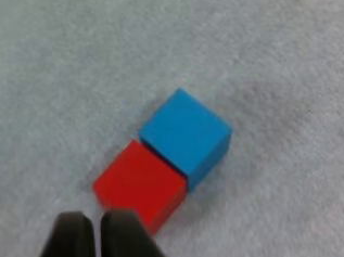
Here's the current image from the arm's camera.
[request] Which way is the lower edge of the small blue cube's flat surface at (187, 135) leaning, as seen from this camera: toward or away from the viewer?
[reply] Toward.
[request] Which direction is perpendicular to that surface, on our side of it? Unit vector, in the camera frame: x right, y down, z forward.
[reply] [0.00, -0.36, -0.93]
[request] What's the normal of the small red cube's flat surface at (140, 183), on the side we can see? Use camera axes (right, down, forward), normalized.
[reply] [-0.03, -0.32, -0.95]
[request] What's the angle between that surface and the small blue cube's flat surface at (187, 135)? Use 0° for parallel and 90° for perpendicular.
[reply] 3 degrees.
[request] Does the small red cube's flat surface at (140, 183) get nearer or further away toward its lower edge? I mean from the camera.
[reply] Nearer.
